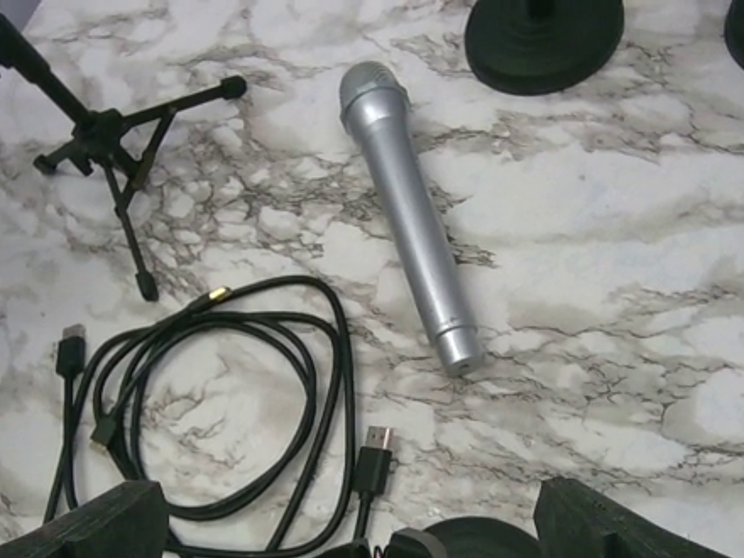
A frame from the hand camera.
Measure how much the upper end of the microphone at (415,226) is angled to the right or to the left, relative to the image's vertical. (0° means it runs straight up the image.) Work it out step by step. Ends: upper (358,64); lower (467,373)
Result: left by 19 degrees
